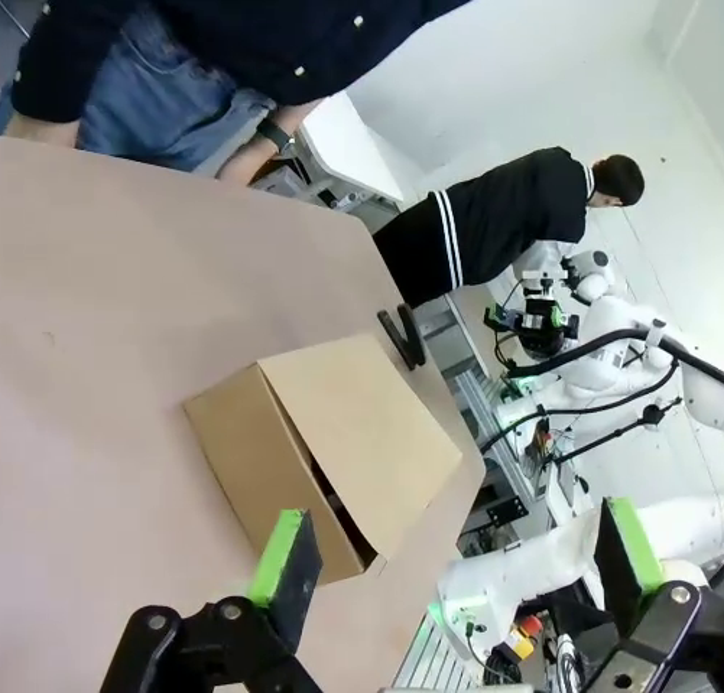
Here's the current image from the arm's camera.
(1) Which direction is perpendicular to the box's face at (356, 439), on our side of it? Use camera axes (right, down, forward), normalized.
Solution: (0.80, -0.46, -0.38)
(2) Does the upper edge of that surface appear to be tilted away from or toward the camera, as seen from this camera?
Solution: away from the camera
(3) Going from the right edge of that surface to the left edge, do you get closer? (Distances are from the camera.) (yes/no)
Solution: yes
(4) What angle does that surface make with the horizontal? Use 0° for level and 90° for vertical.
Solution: 2 degrees
